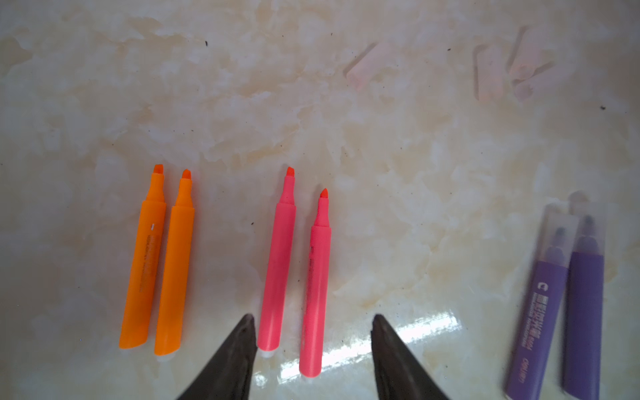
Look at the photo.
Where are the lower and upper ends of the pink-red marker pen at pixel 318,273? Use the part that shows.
309,377 and 324,188
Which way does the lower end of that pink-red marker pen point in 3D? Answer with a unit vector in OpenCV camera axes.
[-0.08, 0.99, -0.12]
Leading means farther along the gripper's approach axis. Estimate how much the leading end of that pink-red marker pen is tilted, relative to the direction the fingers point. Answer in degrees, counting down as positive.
-57
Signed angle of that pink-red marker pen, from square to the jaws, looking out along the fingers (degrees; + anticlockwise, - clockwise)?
-6
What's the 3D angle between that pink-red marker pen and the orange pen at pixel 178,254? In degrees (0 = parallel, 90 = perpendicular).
2 degrees
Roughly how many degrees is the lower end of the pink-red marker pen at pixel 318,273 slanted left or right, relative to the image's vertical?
Left by 4 degrees
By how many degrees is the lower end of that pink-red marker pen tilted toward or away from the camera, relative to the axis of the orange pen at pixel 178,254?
0 degrees
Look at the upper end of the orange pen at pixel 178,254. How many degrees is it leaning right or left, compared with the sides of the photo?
Right by 7 degrees
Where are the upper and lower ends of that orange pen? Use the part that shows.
188,169 and 166,354
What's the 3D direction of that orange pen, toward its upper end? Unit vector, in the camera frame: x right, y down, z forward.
[0.06, -0.99, 0.11]
